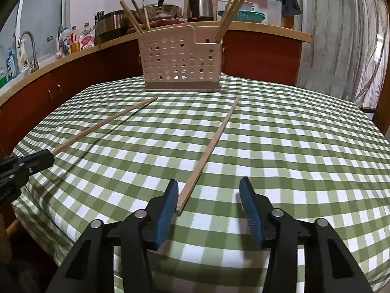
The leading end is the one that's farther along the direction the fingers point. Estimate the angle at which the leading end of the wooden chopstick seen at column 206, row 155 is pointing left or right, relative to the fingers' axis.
21° right
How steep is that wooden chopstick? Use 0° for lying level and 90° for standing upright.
2°
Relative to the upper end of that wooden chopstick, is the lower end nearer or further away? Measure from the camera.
nearer
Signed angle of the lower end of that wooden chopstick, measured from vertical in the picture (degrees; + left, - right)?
29
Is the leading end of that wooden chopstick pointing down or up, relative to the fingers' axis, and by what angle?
23° up
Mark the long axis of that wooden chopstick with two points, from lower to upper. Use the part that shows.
column 174, row 213 and column 238, row 97
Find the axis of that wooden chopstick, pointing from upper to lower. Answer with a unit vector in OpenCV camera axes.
x=-0.40, y=0.58, z=-0.71
